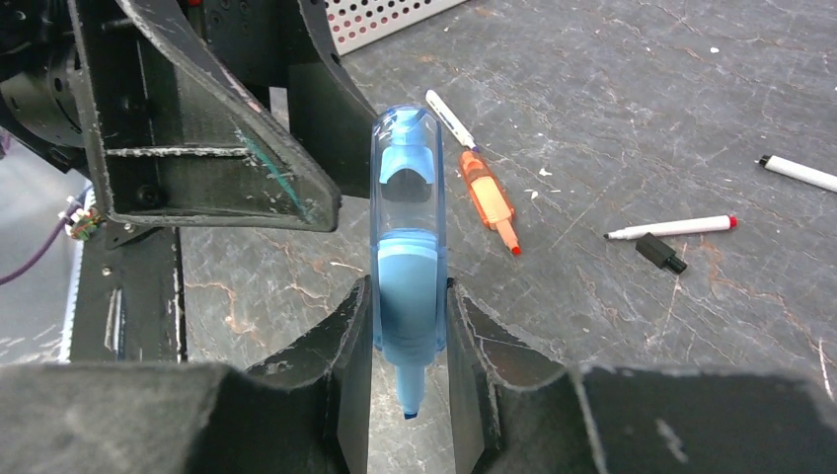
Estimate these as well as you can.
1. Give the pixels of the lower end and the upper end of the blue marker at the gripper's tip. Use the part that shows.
column 409, row 419 and column 410, row 106
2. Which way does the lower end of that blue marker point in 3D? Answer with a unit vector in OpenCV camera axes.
x=-0.01, y=0.97, z=0.25
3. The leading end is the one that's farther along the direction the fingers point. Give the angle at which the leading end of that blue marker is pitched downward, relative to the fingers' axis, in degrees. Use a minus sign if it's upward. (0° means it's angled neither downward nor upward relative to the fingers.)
-54
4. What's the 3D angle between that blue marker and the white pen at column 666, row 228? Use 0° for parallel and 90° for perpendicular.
79 degrees
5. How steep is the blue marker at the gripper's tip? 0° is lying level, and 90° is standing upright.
45 degrees
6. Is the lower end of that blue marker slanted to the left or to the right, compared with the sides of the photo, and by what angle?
0 degrees
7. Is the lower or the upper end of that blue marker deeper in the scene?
Lower
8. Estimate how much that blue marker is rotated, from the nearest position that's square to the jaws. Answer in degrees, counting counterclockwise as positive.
-1
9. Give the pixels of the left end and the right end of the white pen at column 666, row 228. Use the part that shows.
column 604, row 235 and column 737, row 221
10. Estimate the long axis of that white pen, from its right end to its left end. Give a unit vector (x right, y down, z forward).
x=-0.96, y=0.11, z=0.27
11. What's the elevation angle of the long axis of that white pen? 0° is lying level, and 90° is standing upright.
1 degree
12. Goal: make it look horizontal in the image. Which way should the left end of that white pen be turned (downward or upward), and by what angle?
Turn it up by 6 degrees
